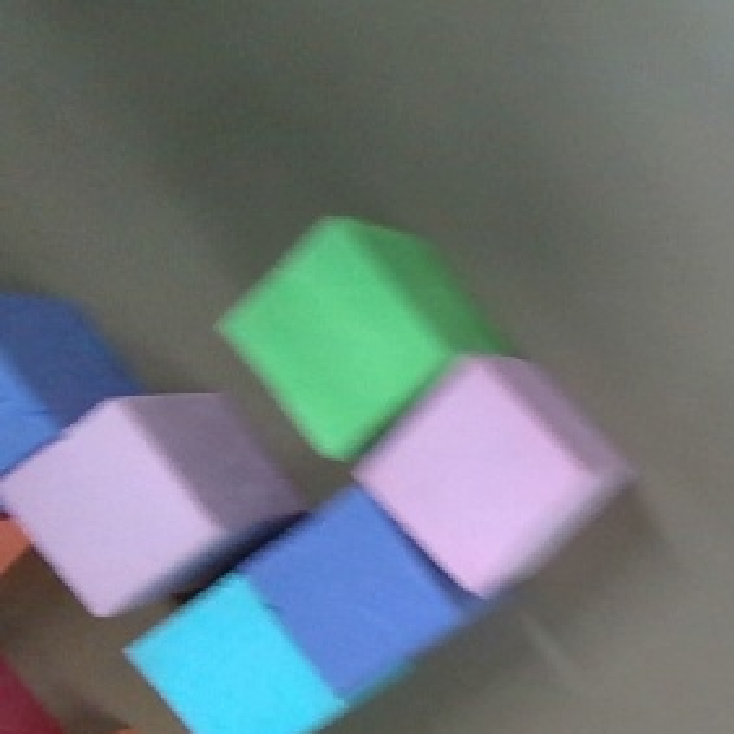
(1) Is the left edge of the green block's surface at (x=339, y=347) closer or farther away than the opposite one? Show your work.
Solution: Normal (right, down, forward): [-0.49, 0.00, -0.87]
Result: farther away
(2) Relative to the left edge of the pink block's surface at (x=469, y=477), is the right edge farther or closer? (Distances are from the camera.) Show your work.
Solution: Normal (right, down, forward): [-0.42, 0.02, -0.91]
Result: closer
